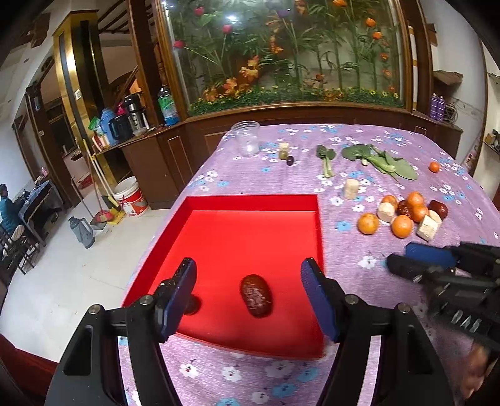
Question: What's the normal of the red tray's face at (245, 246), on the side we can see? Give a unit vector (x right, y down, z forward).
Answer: (-0.16, -0.78, -0.60)

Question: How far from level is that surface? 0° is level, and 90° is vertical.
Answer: 0°.

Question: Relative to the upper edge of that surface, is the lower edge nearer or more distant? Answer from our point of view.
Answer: Nearer.

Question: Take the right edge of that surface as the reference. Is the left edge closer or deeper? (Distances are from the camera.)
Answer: Deeper.

